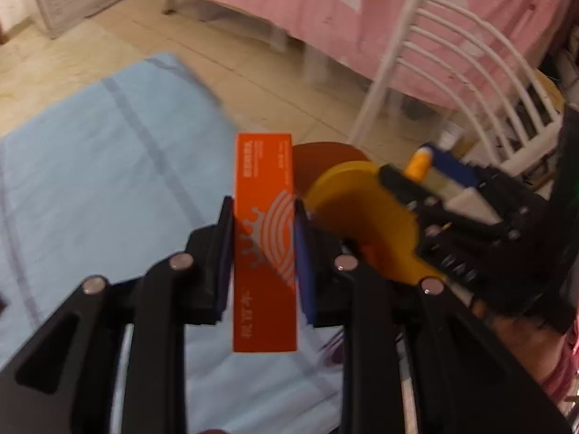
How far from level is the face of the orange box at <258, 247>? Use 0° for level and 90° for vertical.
9 deg.
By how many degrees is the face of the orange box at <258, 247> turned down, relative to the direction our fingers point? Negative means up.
-42
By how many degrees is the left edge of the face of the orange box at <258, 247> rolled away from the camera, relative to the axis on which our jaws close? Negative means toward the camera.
-3
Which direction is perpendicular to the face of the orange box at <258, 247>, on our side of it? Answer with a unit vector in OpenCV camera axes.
(0.15, -0.21, -0.97)
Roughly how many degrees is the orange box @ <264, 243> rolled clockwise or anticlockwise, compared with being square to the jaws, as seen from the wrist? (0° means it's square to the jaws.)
0 deg.
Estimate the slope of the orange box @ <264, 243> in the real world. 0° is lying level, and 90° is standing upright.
9 deg.
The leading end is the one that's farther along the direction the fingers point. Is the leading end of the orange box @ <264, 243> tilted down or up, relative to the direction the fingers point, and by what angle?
48 deg up.
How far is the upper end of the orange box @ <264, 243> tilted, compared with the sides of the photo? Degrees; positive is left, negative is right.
0
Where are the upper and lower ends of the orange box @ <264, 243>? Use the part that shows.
<263, 133> and <265, 352>
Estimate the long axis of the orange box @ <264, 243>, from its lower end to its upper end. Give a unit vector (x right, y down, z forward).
(-0.04, -0.98, 0.21)
